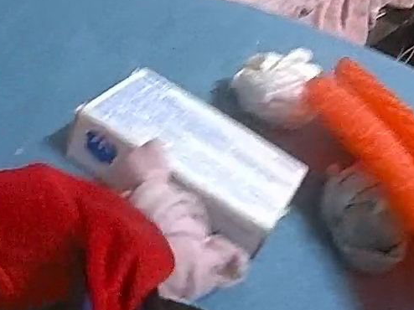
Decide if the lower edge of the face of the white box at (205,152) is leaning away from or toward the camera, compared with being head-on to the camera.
Toward.
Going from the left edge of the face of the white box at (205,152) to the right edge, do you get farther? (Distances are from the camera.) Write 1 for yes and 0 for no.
1
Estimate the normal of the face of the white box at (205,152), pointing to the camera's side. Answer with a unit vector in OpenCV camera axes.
[0.33, -0.71, -0.62]
